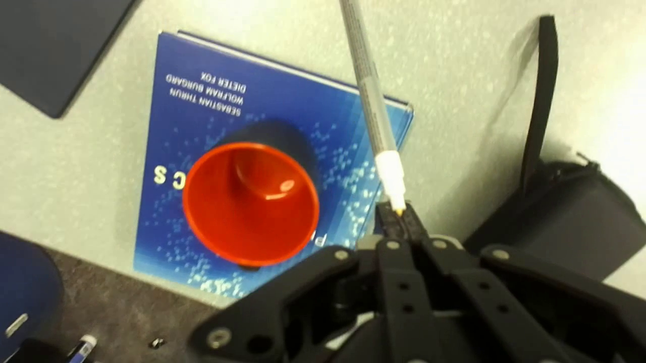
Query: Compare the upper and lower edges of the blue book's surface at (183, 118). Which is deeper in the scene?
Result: the lower edge
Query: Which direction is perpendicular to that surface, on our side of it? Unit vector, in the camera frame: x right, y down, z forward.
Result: (-0.07, 0.39, -0.92)
